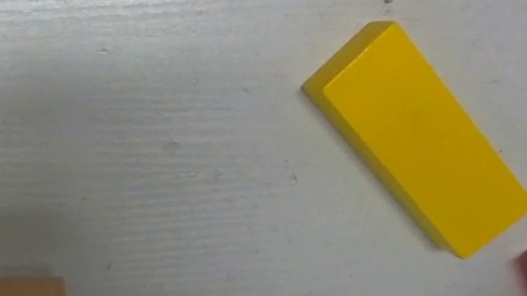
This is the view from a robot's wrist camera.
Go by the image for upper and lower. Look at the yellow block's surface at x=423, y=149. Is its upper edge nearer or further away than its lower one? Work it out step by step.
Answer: Normal (right, down, forward): (0.31, 0.21, -0.93)
Result: Nearer
